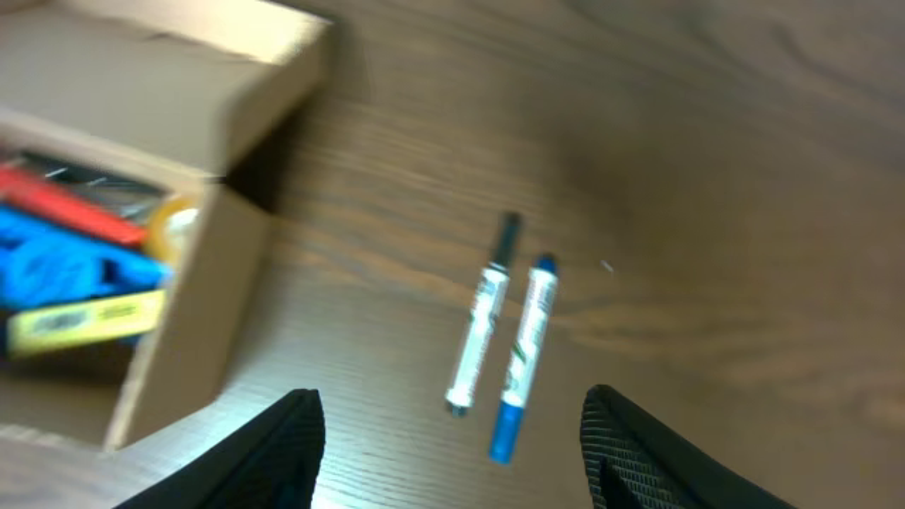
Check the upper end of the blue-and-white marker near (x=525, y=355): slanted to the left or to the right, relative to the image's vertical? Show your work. Ends: upper (x=551, y=255); lower (x=497, y=461)
Result: right
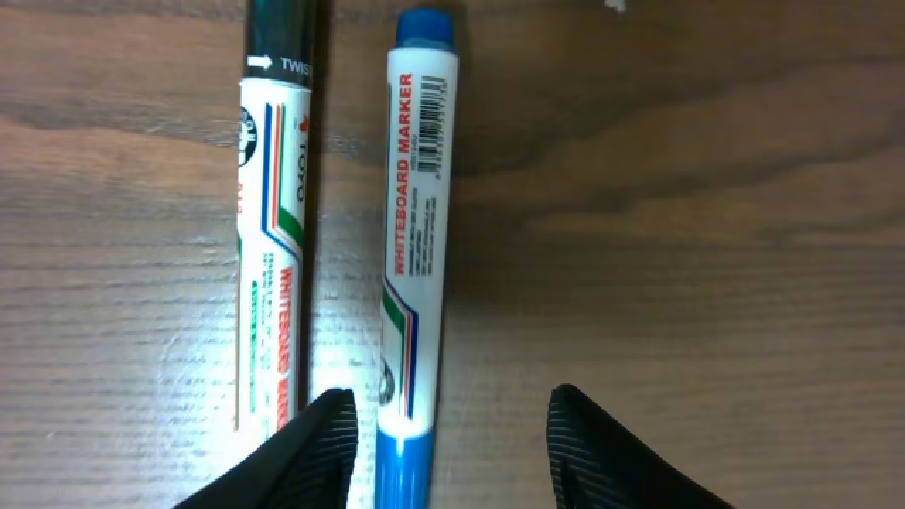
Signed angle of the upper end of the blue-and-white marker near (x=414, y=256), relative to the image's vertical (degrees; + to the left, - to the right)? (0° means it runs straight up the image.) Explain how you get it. Ends: upper (x=426, y=8); lower (x=403, y=508)
Result: -3
